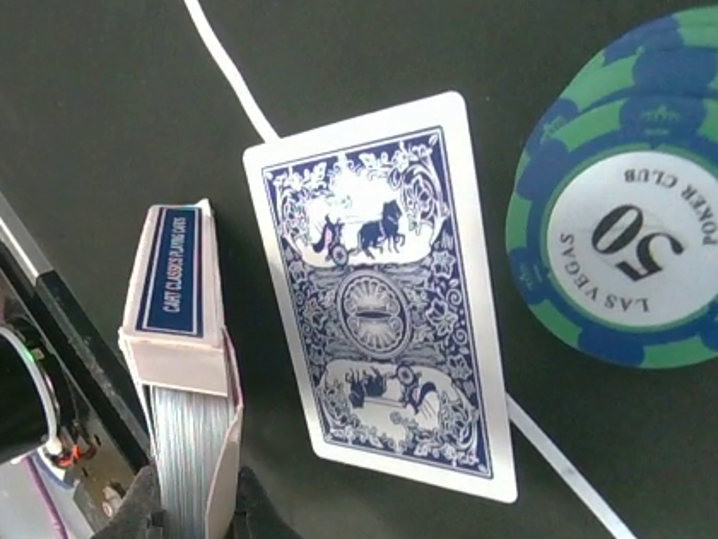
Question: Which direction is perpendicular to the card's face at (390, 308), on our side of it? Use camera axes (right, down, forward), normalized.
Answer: x=-0.63, y=0.28, z=-0.73

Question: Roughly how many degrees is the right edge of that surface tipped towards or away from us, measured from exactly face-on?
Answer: 39 degrees towards

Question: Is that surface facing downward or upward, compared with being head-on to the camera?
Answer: Down

